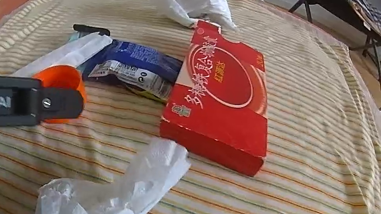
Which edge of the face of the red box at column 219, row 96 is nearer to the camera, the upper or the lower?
lower
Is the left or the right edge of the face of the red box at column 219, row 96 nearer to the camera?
left
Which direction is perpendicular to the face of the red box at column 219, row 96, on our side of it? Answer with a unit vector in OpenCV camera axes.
x=0.20, y=-0.67, z=-0.71
